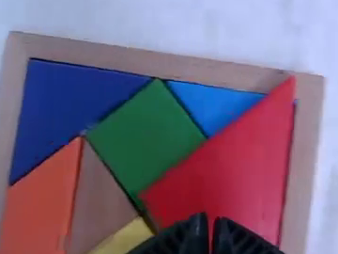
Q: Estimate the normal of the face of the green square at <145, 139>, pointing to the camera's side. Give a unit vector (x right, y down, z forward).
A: [-0.18, -0.12, -0.98]
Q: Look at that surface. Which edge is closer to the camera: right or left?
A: right
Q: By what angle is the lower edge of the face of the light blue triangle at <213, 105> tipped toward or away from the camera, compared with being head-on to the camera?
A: toward by 11°
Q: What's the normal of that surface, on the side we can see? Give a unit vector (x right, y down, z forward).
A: [-0.16, -0.14, -0.98]
